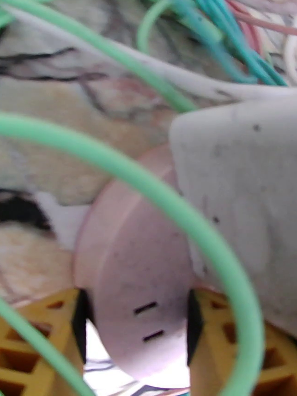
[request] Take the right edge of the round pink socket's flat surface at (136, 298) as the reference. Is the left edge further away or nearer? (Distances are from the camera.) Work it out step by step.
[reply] Normal (right, down, forward): (0.36, 0.21, -0.91)
Result: Nearer
